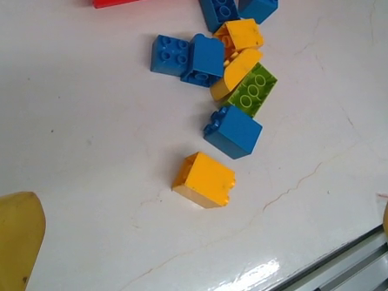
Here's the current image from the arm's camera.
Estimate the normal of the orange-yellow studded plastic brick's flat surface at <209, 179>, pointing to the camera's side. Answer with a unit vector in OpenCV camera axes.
(0.37, -0.18, -0.91)
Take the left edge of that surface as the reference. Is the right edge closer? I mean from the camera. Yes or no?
No.
